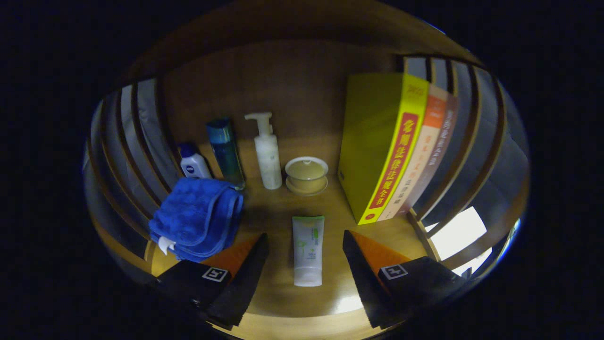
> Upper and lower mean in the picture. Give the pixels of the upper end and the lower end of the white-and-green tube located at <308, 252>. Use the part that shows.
<308, 215> and <307, 287>
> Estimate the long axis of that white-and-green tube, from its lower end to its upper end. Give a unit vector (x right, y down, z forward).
(0.04, -0.55, 0.83)
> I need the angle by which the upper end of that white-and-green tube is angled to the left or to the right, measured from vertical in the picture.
1° right.
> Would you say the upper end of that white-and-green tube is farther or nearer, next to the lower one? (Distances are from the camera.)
Farther.
